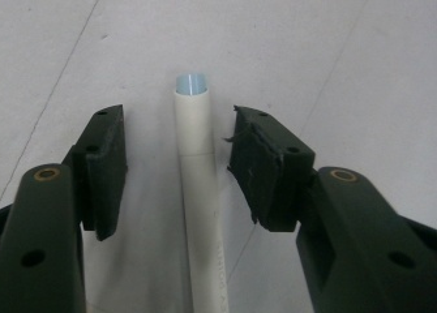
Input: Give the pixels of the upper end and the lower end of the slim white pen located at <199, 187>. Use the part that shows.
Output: <189, 74> and <210, 312>
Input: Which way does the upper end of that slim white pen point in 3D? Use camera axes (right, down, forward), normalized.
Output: [-0.08, -1.00, -0.05]
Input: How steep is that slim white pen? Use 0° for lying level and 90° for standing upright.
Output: 0 degrees.
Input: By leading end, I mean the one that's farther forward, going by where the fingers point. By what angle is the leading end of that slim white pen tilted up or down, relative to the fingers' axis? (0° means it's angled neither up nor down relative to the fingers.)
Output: Up by 75 degrees.
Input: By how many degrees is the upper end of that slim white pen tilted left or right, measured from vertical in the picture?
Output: Left by 5 degrees.
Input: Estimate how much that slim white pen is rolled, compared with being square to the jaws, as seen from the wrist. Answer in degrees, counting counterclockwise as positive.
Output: 6
